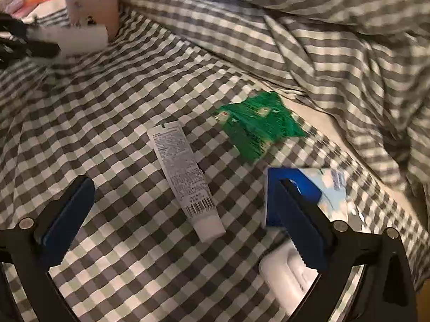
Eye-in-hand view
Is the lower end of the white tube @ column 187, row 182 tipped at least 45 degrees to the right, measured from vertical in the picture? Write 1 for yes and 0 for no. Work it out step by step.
Ends: lower column 215, row 239; upper column 160, row 124
Result: 0
